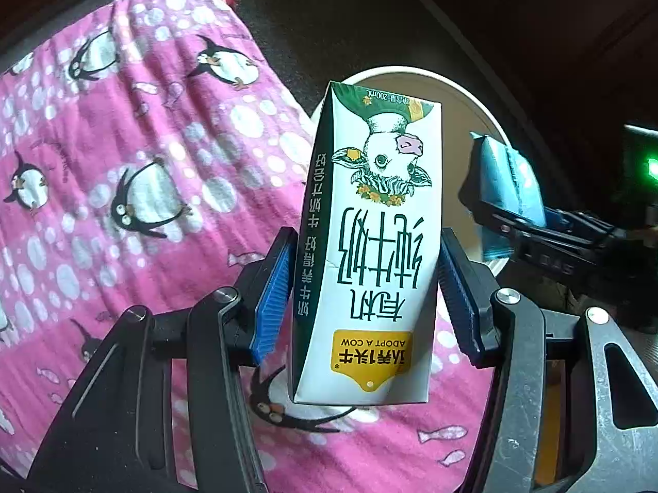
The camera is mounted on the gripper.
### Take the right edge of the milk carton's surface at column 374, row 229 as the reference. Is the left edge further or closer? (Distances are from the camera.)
closer

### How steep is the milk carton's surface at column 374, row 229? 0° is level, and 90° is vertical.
2°

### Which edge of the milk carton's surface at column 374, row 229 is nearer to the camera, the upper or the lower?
the lower edge

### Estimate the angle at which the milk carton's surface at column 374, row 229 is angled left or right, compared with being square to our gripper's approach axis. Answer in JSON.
{"direction": "right", "degrees": 14}

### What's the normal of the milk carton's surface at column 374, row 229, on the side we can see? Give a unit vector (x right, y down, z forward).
[0.10, -0.10, -0.99]

